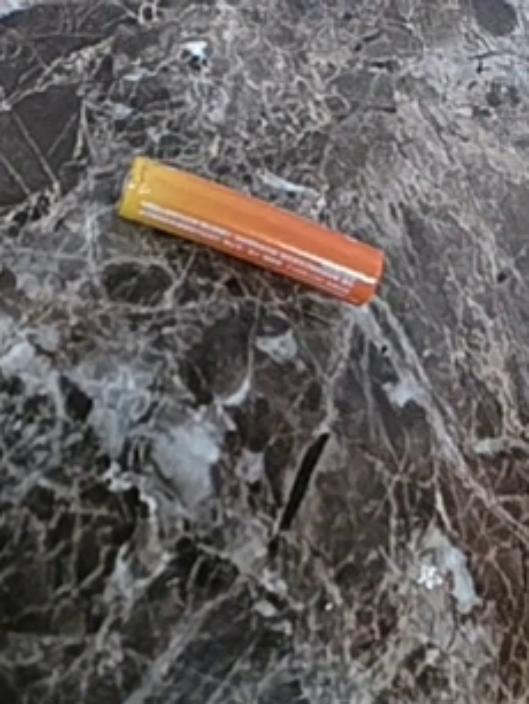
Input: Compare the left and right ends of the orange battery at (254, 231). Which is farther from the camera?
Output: The right end.
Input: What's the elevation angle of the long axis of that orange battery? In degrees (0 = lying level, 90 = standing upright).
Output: 0 deg.
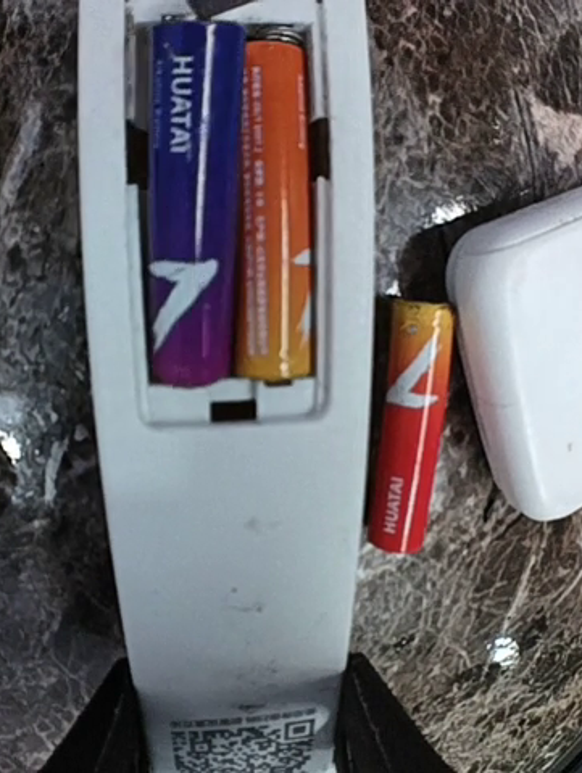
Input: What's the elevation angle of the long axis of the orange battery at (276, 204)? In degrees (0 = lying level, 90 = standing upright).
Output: 1 deg.
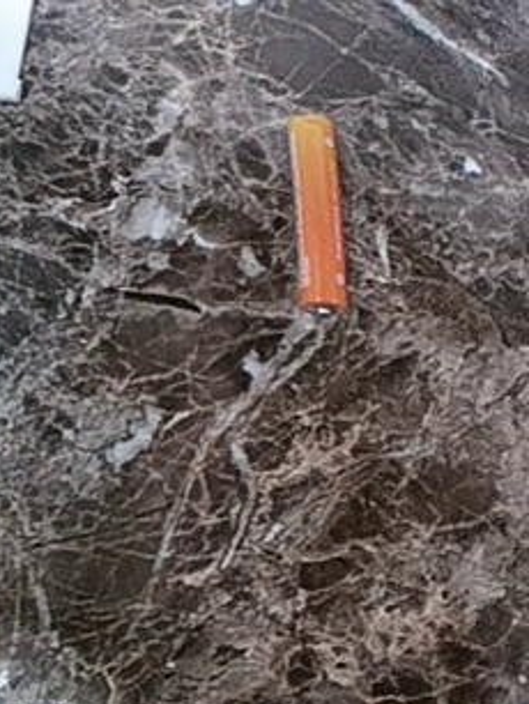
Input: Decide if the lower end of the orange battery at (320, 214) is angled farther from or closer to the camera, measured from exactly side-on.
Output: Closer to the camera.
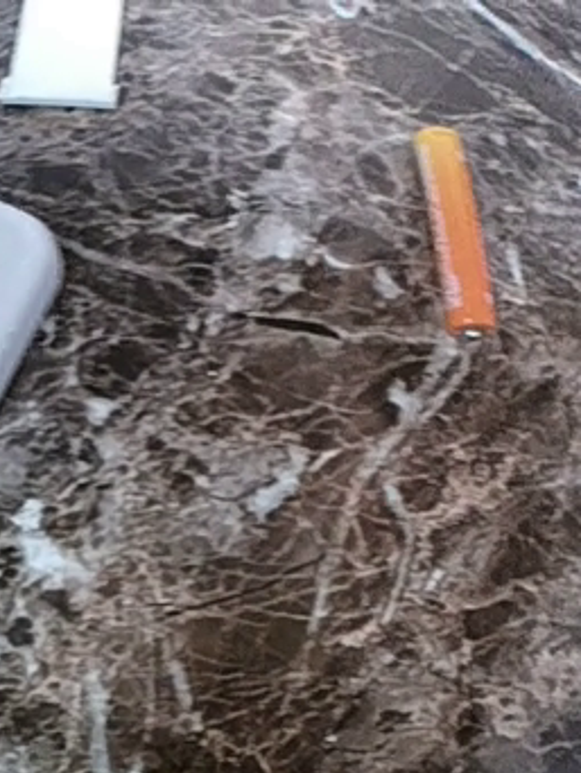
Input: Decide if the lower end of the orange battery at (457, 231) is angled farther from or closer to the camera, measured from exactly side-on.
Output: Closer to the camera.
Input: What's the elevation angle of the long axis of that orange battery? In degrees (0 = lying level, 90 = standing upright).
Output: 0 deg.
